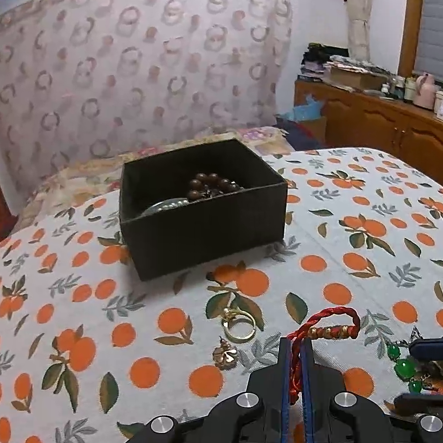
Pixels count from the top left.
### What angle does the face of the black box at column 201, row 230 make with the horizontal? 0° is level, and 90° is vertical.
89°

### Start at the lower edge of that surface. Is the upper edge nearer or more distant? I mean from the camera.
nearer

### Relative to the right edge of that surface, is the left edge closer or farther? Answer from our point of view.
closer

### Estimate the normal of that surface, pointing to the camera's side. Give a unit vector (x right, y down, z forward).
(0.30, 0.53, -0.79)

